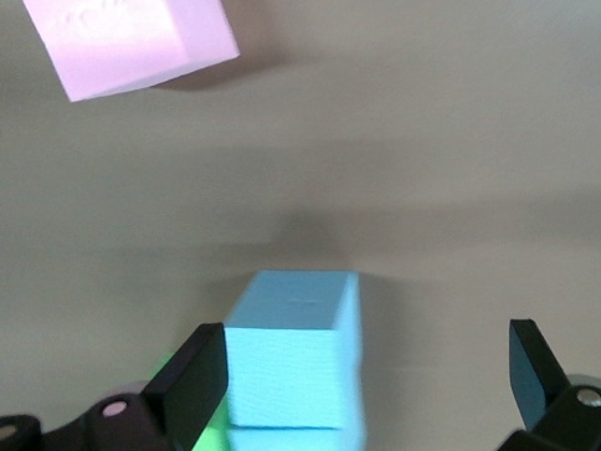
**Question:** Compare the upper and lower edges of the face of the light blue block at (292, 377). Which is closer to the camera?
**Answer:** the upper edge

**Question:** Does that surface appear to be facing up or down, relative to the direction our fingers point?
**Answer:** down

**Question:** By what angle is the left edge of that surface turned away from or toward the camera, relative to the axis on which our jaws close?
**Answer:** away from the camera by 2°

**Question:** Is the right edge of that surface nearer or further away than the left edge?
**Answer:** nearer

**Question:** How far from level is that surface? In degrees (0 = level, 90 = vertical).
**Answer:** 3°

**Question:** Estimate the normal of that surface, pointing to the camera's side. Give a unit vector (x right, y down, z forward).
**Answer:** [-0.21, 0.39, -0.90]

